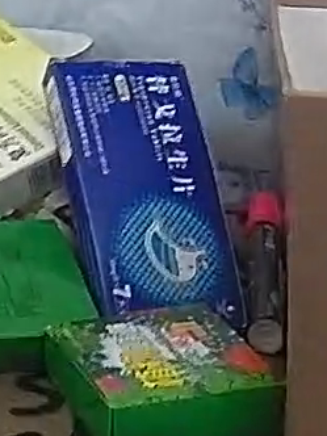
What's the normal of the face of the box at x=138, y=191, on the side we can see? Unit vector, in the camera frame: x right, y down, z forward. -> [0.32, -0.35, -0.88]
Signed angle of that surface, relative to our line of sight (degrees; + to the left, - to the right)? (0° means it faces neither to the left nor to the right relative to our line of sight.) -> -19
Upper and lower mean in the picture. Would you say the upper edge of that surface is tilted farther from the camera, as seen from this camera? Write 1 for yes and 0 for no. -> 1
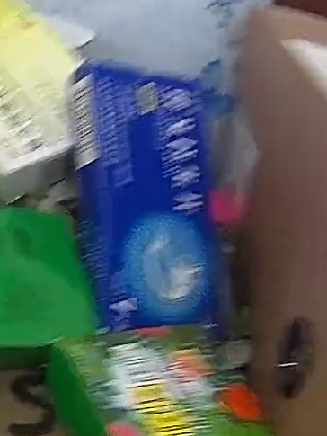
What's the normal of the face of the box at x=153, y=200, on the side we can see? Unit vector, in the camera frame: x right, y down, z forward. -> [0.52, -0.17, -0.84]
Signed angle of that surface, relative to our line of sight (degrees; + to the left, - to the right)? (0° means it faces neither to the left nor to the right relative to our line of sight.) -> -31
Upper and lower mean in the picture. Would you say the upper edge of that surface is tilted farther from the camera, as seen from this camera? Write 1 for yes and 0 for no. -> 1
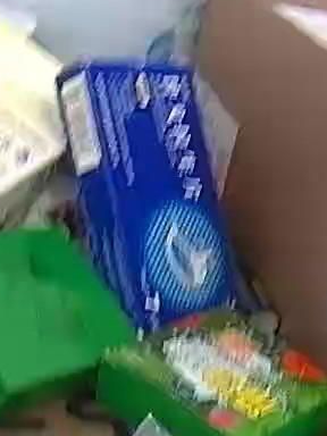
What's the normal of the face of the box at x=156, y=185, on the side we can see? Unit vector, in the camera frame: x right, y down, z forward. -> [0.66, -0.23, -0.71]
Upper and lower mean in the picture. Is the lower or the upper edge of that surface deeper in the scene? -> the upper edge
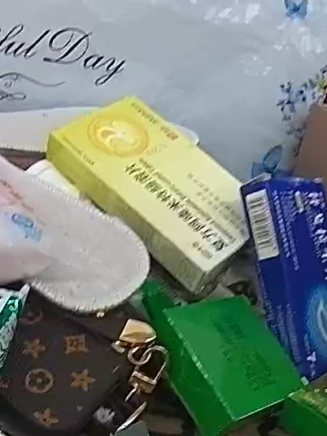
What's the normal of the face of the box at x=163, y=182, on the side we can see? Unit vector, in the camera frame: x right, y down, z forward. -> [0.25, -0.63, -0.73]
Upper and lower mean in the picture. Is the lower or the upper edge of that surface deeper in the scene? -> the upper edge
